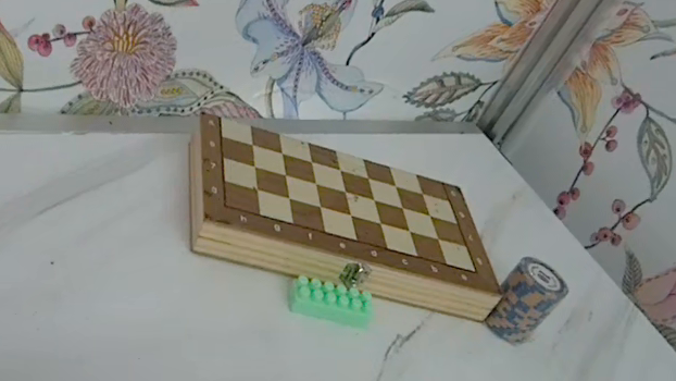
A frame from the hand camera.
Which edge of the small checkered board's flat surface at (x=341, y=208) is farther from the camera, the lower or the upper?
Upper
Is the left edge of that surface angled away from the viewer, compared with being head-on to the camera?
Nope
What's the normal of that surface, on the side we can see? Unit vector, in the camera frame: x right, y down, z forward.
[0.43, -0.73, -0.54]
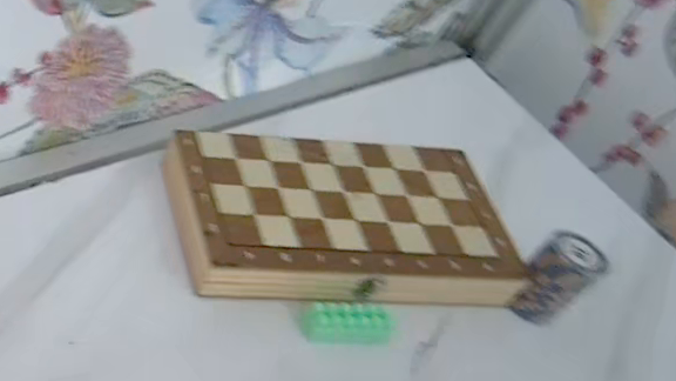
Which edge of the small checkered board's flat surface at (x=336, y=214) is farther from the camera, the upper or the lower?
Upper
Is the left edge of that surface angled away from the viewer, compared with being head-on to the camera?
Nope
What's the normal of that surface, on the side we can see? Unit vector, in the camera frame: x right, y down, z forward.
[0.44, -0.67, -0.59]
